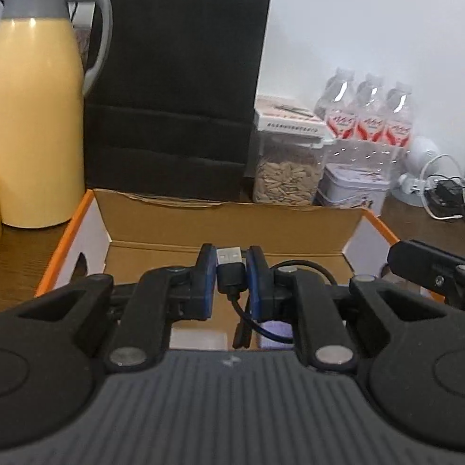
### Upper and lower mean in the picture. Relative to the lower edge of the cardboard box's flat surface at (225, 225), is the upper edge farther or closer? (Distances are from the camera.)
Closer.

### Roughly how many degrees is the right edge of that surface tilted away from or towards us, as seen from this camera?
7 deg away from us.

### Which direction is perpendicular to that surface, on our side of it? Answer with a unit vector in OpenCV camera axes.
(0.12, 0.54, -0.83)

